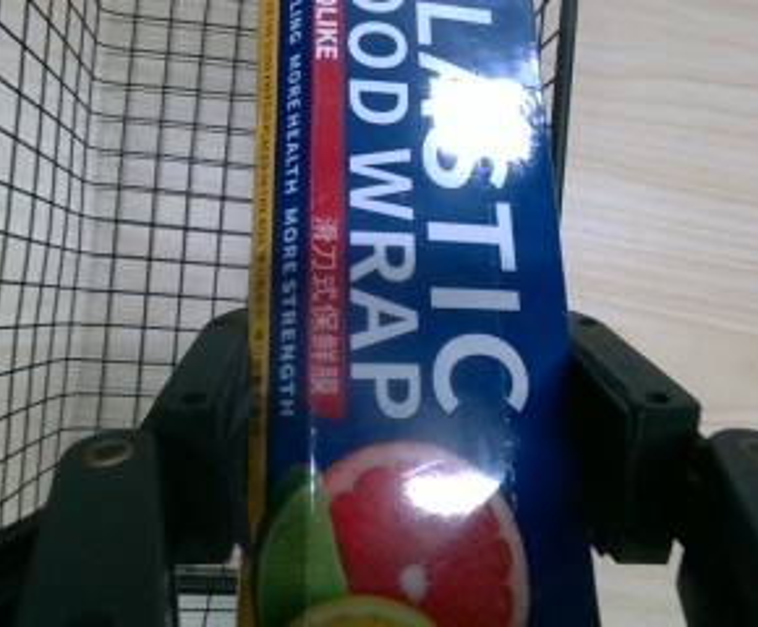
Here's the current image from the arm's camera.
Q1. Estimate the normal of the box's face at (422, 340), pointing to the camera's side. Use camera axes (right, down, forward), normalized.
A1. [0.18, -0.25, -0.95]

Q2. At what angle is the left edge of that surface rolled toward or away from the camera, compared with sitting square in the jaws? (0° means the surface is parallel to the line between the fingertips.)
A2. 7° toward

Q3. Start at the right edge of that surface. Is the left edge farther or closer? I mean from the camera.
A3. closer

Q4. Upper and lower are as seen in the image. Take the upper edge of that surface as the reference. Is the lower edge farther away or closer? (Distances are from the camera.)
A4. closer

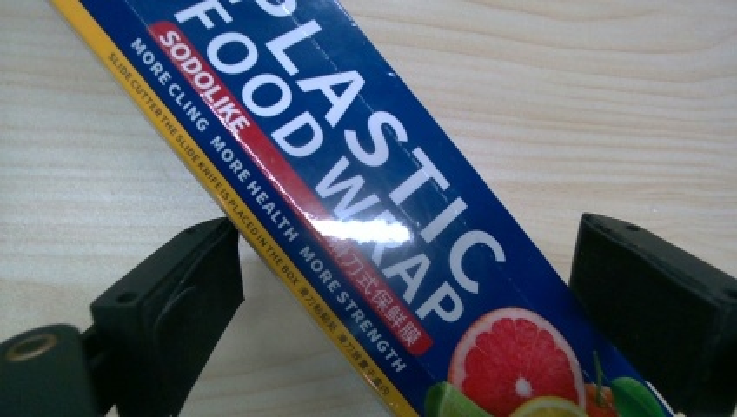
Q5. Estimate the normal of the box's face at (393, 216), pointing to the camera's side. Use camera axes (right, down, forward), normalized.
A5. [0.22, -0.17, -0.96]

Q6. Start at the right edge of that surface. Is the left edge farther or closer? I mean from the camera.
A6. closer

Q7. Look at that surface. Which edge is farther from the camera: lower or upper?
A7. upper

